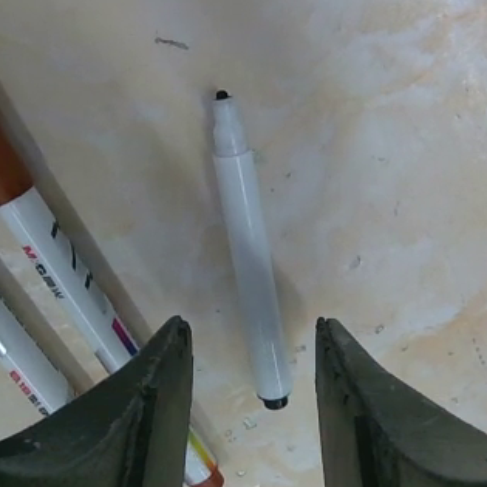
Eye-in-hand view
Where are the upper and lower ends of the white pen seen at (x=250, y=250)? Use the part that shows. (x=221, y=90) and (x=278, y=409)
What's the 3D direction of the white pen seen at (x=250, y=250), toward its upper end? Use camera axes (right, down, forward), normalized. (-0.16, -0.91, -0.39)
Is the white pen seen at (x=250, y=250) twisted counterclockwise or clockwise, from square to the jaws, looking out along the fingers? CCW.
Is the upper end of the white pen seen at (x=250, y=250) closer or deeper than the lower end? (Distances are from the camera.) Closer.
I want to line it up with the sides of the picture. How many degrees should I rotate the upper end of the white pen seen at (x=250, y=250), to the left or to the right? Turn it 10 degrees right.
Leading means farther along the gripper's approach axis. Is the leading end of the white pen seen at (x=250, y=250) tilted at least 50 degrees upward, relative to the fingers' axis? Yes.
